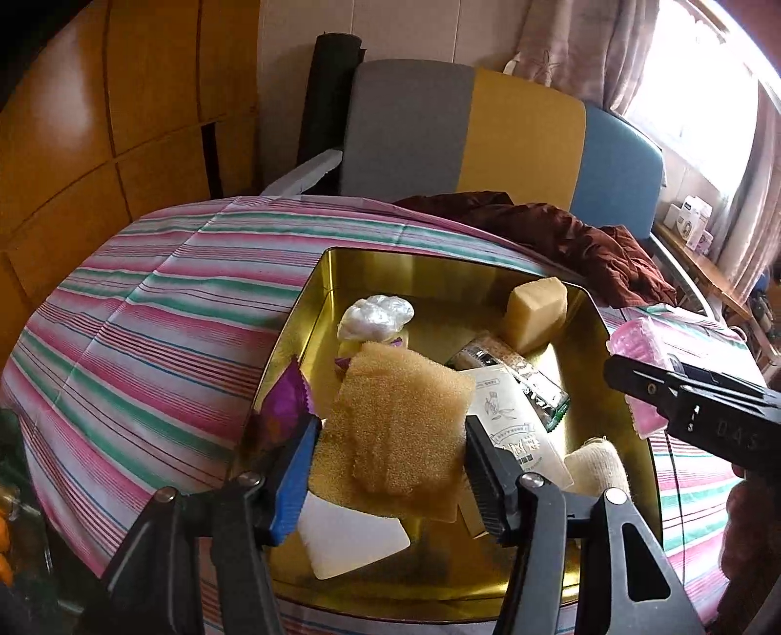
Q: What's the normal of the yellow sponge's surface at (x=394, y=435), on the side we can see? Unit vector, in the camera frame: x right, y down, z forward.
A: x=-0.03, y=-0.61, z=-0.79
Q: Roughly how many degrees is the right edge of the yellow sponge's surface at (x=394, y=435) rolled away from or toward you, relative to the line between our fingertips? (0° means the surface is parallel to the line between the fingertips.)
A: 3 degrees toward.
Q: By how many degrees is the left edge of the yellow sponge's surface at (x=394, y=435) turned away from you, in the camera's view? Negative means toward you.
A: 1
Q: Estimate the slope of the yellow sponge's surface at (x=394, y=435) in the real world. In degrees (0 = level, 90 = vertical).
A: 10 degrees.
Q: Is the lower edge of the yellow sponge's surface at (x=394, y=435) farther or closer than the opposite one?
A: Closer.
